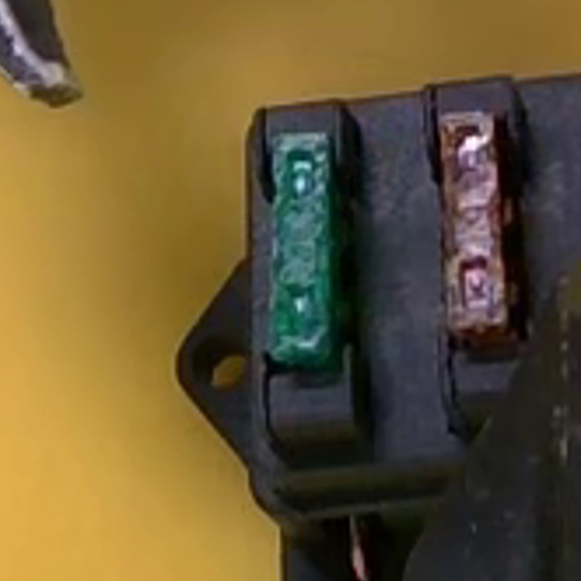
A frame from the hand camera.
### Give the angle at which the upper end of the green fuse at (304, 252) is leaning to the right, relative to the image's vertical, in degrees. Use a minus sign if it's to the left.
-1

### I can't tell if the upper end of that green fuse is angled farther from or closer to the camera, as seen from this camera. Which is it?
farther

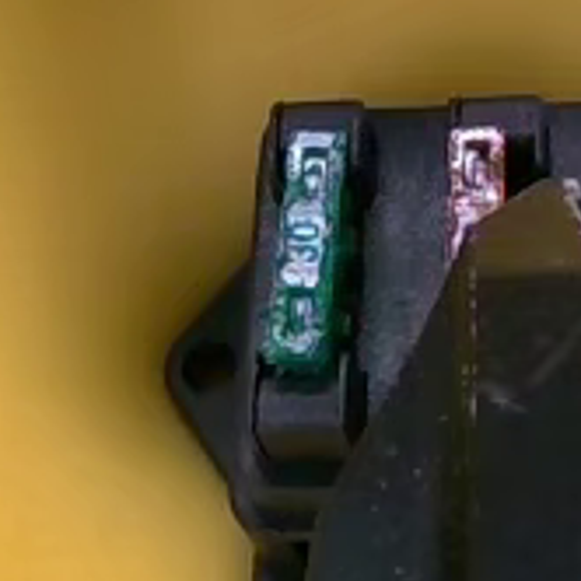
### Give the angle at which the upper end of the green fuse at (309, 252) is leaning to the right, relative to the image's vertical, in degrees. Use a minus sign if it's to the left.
5

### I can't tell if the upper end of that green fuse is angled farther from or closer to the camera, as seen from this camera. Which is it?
farther

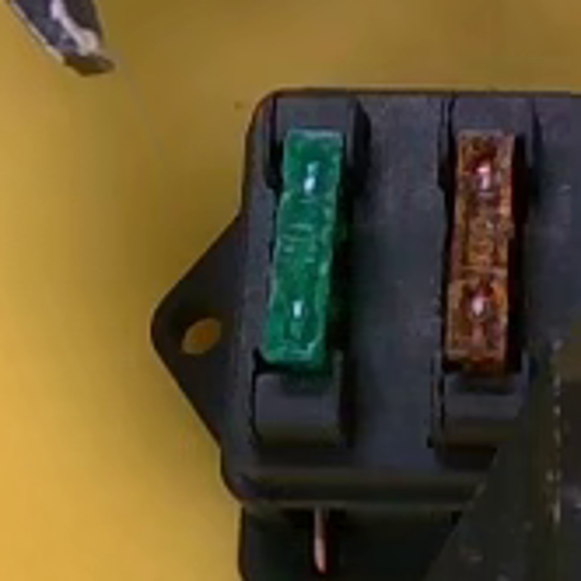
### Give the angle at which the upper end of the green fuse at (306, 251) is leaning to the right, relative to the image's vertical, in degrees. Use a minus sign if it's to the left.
5

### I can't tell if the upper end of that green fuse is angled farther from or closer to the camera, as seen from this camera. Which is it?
farther

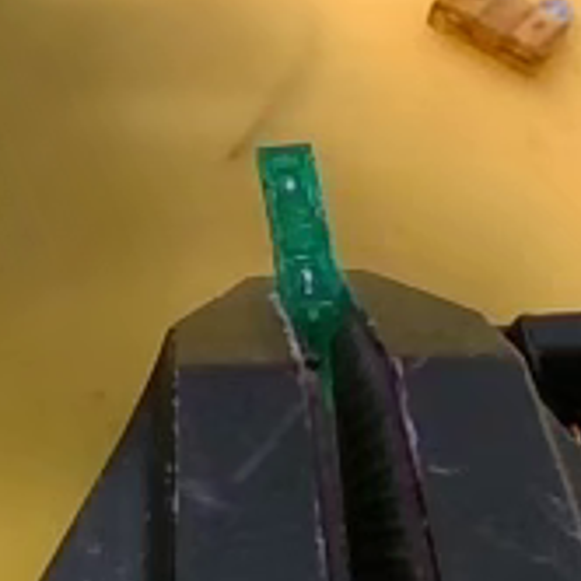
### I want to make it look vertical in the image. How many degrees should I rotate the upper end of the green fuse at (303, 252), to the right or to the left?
turn it right by 11 deg

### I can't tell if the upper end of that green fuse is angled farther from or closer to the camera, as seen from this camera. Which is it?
farther

